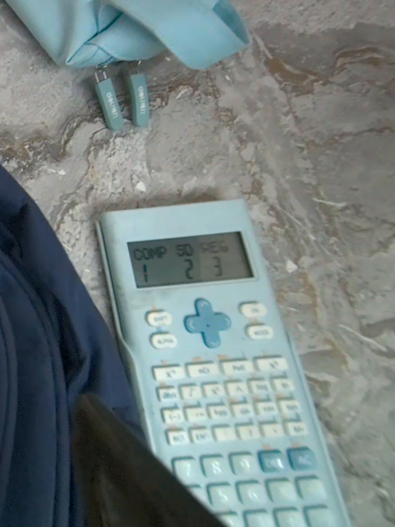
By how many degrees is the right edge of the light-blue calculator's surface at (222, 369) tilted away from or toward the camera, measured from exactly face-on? 33 deg away from the camera
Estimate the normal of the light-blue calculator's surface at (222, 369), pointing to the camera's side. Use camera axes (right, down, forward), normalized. [0.52, -0.18, -0.84]
